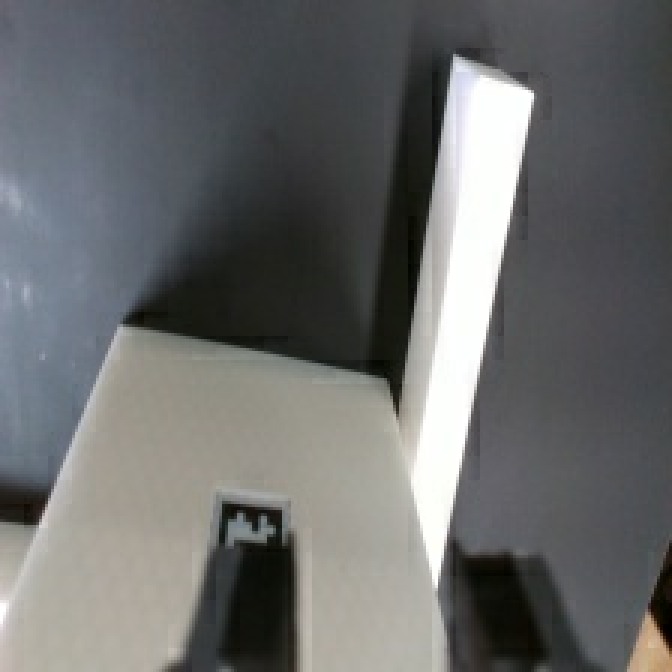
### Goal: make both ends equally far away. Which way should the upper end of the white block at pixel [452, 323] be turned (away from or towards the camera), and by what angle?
Turn it away from the camera by 21°

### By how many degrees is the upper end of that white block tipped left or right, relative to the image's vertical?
Right by 8°

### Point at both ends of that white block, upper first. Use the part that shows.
[489, 67] and [418, 569]

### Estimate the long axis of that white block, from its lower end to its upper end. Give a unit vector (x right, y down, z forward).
(0.14, -0.91, -0.39)

